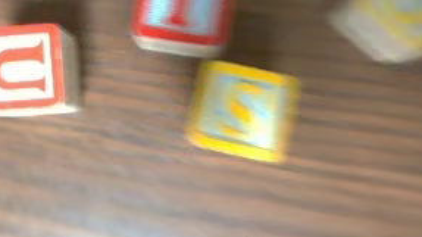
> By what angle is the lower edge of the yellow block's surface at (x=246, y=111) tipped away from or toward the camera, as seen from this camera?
toward by 2°
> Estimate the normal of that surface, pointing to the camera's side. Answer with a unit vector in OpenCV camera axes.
[0.03, -0.02, -1.00]
